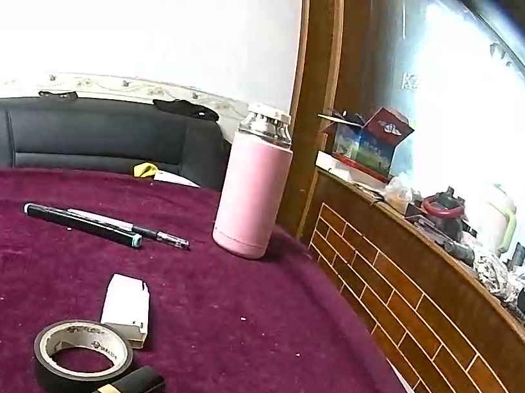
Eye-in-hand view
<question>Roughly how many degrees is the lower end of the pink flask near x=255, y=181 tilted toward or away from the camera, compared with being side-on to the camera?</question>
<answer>7° away</answer>
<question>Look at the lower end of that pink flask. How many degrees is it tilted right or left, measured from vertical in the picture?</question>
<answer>12° left</answer>
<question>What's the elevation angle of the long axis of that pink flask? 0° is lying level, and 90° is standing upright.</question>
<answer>87°</answer>
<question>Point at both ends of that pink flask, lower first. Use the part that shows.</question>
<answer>x=236, y=255 and x=269, y=106</answer>
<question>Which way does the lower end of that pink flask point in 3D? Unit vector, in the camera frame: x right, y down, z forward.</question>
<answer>x=-0.29, y=0.95, z=0.15</answer>
